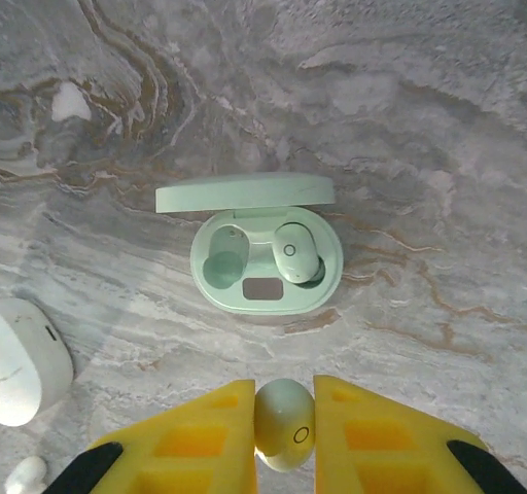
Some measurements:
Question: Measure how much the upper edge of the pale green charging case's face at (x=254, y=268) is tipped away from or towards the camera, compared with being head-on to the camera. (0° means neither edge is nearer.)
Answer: Towards the camera by 5 degrees.

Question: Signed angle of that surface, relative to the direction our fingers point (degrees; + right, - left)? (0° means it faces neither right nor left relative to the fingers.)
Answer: -16

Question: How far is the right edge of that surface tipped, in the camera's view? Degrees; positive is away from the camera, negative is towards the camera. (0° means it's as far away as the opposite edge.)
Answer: -19

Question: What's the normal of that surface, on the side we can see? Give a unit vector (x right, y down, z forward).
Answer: [-0.31, 0.04, -0.95]

